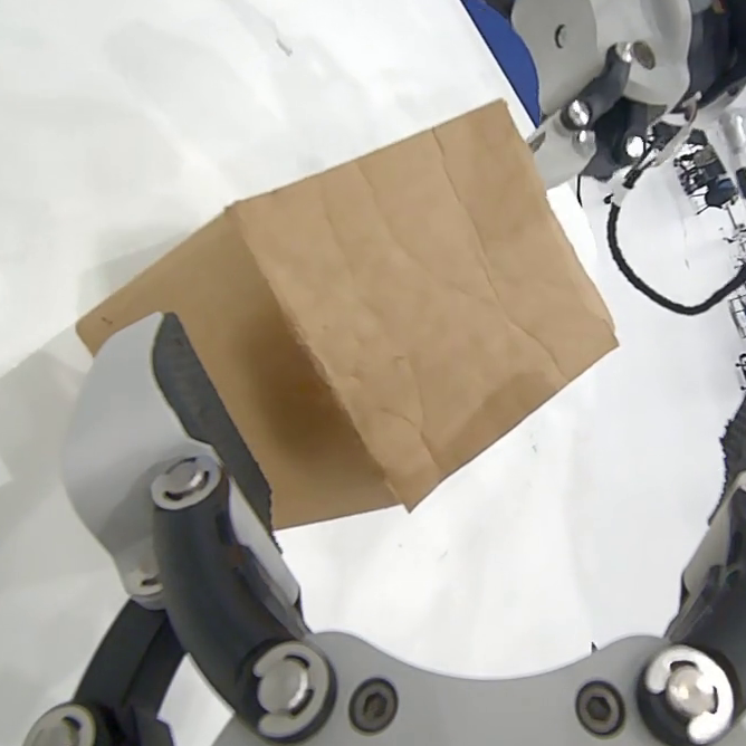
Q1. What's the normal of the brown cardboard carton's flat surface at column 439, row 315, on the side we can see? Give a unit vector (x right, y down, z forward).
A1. (0.26, -0.10, -0.96)

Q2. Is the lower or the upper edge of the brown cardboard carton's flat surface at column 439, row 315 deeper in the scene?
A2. The upper edge.

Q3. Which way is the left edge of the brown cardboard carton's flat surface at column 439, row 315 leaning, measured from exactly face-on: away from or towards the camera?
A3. Towards the camera.

